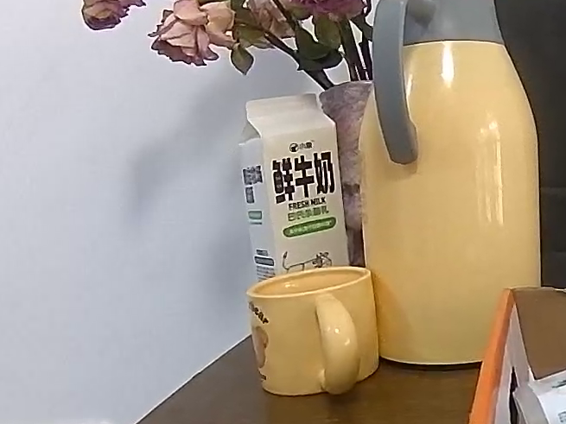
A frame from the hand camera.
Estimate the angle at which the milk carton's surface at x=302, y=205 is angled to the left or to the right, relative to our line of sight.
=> 20 degrees right
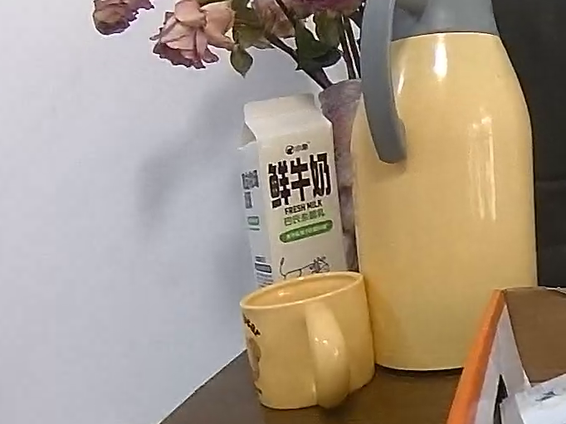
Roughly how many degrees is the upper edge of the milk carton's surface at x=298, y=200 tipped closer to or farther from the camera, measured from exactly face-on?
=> 2 degrees farther
